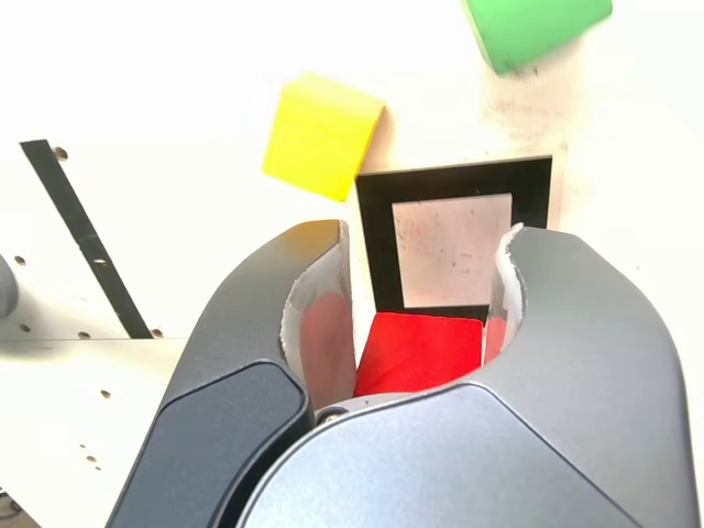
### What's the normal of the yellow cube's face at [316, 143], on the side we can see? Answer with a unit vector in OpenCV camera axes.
(-0.15, 0.52, -0.84)

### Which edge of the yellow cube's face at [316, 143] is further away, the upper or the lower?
lower

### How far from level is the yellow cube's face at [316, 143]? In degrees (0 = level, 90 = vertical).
1 degree

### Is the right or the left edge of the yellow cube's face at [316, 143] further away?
left

